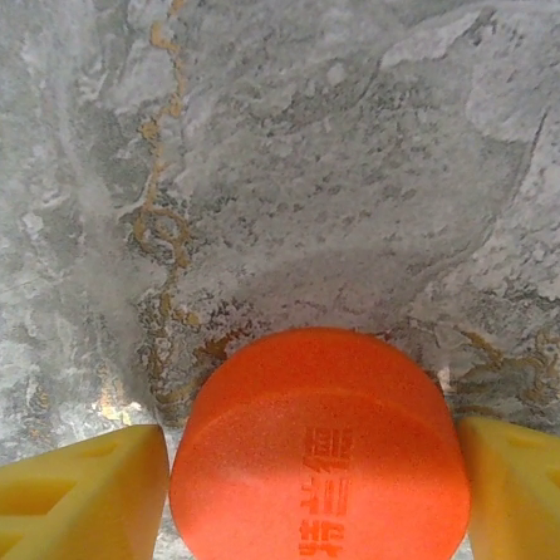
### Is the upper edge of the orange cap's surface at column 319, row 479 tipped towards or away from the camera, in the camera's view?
towards the camera

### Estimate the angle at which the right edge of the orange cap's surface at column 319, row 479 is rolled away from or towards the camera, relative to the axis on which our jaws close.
towards the camera by 1°

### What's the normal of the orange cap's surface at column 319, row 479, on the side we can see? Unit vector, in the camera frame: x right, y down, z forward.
x=-0.07, y=0.33, z=-0.94

